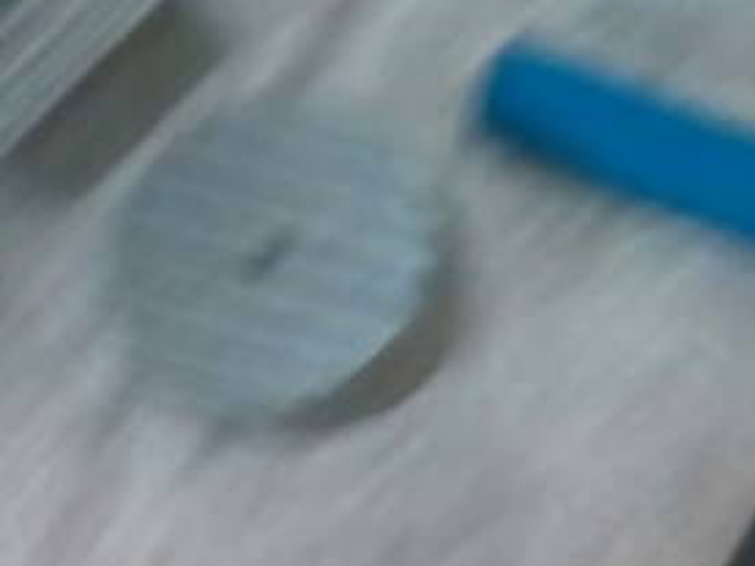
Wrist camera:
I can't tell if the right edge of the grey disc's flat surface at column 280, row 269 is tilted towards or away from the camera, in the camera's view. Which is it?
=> towards the camera
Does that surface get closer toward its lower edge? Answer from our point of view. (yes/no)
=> yes
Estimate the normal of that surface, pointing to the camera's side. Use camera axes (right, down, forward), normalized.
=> (-0.25, -0.17, -0.95)
